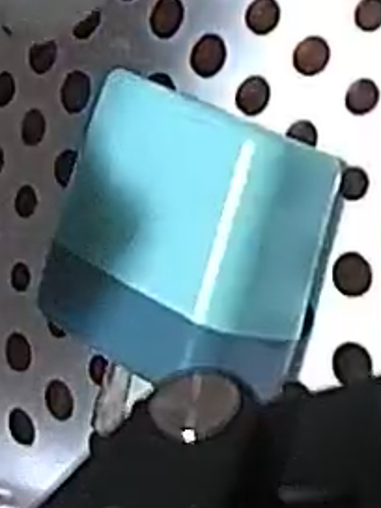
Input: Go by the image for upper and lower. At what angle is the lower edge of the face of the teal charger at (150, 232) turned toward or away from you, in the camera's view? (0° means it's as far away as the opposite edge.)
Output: Away by 1°
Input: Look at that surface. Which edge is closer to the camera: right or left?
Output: Right
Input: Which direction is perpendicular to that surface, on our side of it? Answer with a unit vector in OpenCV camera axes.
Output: [-0.69, 0.03, -0.72]
